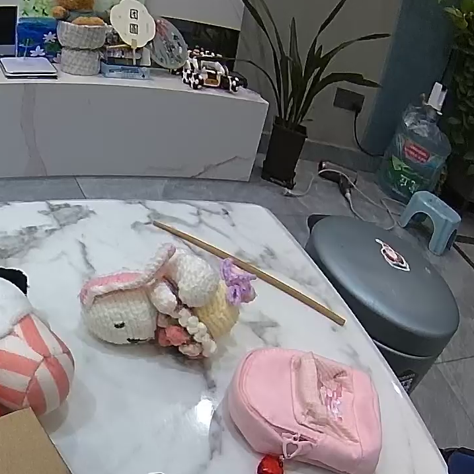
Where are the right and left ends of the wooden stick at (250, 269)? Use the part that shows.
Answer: (345, 322) and (152, 220)
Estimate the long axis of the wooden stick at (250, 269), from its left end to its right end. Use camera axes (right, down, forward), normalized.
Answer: (0.89, 0.41, -0.18)
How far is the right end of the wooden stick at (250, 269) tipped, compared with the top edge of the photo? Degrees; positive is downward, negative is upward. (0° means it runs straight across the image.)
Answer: 28
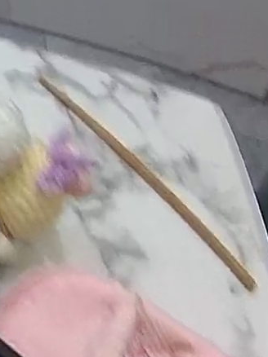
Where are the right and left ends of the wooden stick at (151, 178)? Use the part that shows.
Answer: (255, 288) and (39, 76)
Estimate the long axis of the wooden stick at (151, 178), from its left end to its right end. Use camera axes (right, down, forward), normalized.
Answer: (0.69, 0.64, -0.33)
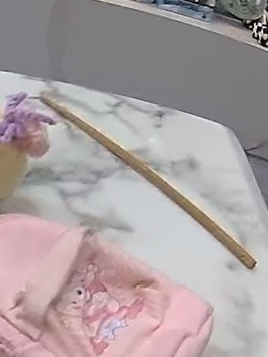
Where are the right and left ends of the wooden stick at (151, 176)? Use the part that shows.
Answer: (255, 265) and (40, 95)
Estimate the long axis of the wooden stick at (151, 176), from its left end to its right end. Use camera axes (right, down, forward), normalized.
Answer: (0.67, 0.53, -0.52)
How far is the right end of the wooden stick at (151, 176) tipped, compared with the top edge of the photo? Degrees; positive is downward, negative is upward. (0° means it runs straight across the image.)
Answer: 38
